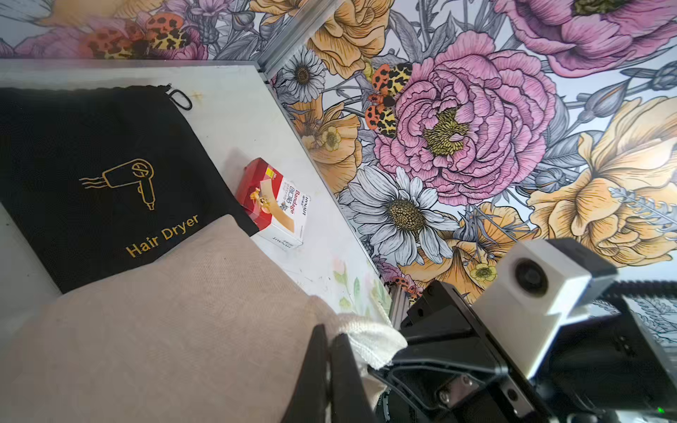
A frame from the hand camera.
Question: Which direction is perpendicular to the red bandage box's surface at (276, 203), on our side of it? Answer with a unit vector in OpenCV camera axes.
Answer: (0.78, -0.31, -0.55)

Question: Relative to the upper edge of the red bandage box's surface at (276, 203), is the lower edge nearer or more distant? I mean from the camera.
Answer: nearer

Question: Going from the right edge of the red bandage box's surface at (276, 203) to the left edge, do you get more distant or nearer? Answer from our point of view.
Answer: nearer

